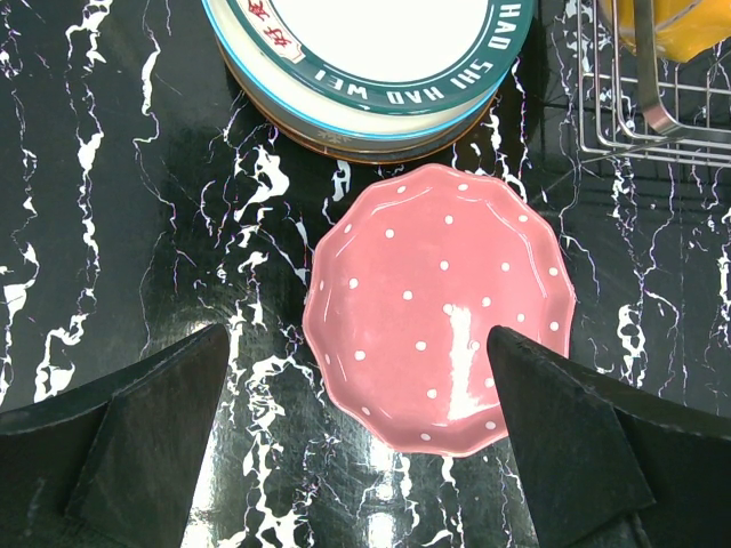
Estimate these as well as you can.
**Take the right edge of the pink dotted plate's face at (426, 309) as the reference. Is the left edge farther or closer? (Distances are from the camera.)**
closer

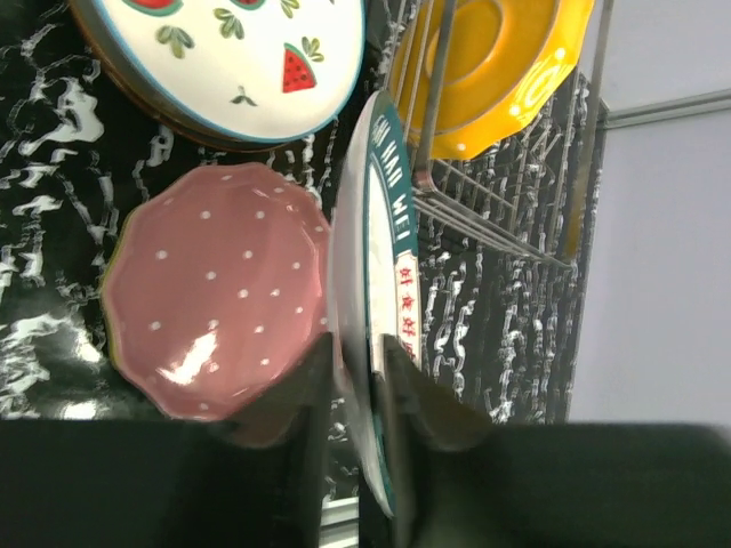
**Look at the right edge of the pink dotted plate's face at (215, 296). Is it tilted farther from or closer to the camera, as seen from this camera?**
farther from the camera

